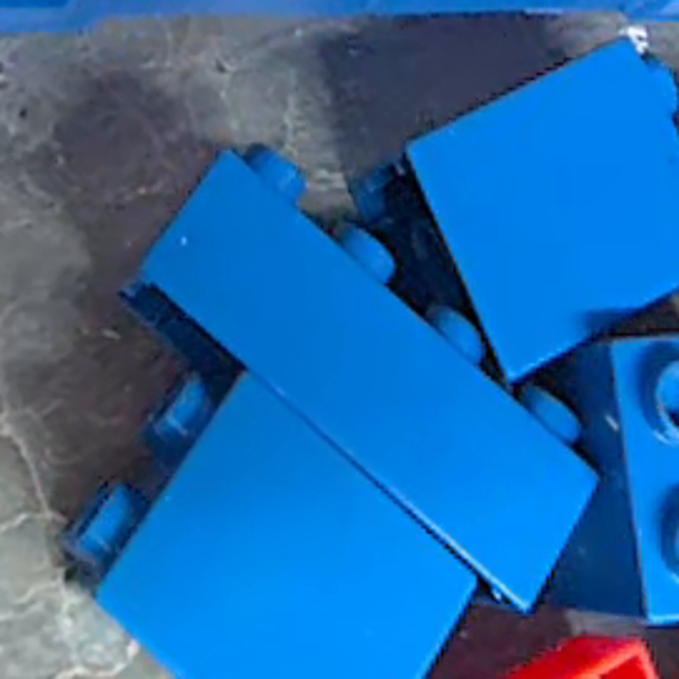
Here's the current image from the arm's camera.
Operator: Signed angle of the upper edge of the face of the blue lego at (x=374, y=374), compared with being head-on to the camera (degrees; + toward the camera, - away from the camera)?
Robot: -3
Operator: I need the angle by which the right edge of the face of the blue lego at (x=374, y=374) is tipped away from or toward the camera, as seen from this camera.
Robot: Away by 15°
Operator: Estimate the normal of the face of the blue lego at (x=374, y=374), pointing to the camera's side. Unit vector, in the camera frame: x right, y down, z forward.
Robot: [0.23, -0.07, -0.97]
